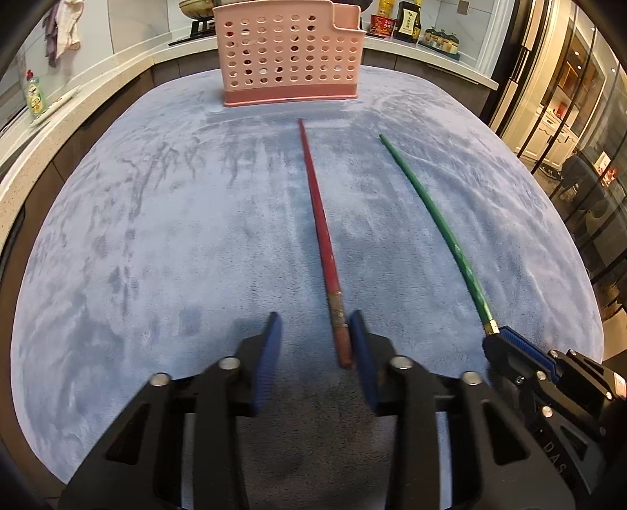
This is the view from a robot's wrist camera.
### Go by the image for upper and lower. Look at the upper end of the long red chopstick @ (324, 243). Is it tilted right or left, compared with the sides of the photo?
left

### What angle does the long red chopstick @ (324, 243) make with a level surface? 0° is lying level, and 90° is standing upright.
0 degrees

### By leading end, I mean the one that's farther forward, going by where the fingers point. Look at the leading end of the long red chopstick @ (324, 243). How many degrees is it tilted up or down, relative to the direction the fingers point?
up by 43 degrees

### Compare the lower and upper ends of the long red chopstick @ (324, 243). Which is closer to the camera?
lower

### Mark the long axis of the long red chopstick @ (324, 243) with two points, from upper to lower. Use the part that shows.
(300, 119) and (346, 368)

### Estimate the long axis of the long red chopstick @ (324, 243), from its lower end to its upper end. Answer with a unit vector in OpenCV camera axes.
[-0.13, -0.85, 0.51]

